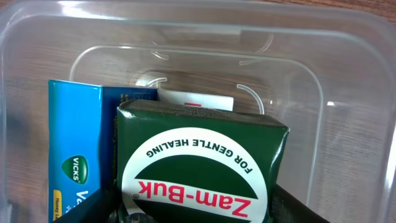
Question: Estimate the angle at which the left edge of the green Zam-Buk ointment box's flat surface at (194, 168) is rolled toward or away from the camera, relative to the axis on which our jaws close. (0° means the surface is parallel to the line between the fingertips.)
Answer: 4° away

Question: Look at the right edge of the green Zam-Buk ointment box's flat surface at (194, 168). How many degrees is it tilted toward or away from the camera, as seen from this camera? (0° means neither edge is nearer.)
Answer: 5° toward

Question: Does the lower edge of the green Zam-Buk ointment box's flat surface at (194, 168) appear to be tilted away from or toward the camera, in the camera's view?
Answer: away

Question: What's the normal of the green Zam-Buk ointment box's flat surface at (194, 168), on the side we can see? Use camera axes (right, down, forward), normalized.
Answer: x=-0.06, y=0.14, z=-0.99

